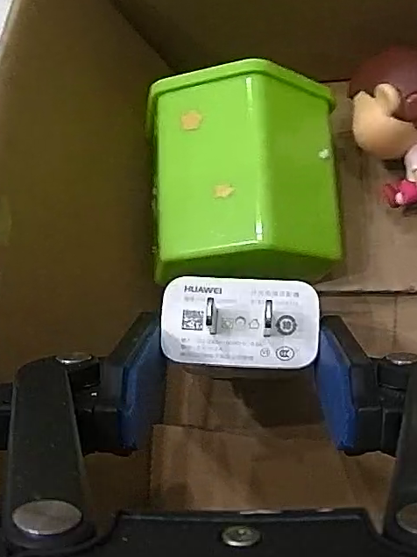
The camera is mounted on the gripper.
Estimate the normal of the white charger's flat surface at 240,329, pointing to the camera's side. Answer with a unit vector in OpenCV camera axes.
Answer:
[-0.08, -0.18, -0.98]
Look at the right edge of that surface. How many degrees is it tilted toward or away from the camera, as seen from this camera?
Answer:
Toward by 2°.
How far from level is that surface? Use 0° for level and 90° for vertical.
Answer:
21°.
